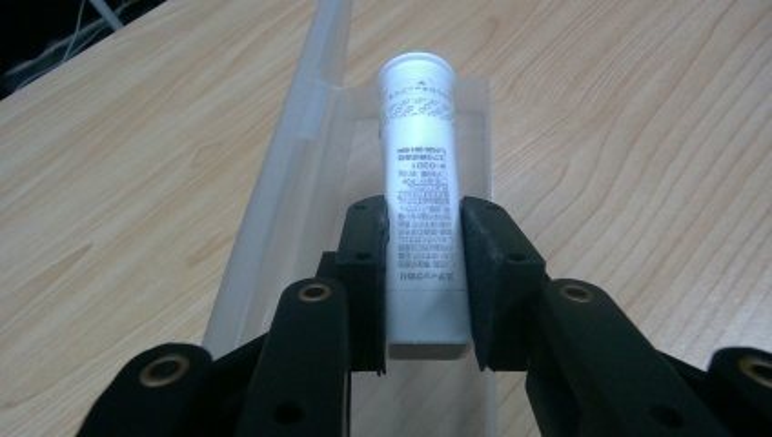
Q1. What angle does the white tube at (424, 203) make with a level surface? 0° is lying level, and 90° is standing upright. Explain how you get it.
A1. Ends: upper (413, 53); lower (435, 351)
Axis, lower to upper (right, down, forward): x=-0.03, y=-0.92, z=0.39
Up: x=-0.19, y=-0.51, z=-0.84
Result: 8 degrees

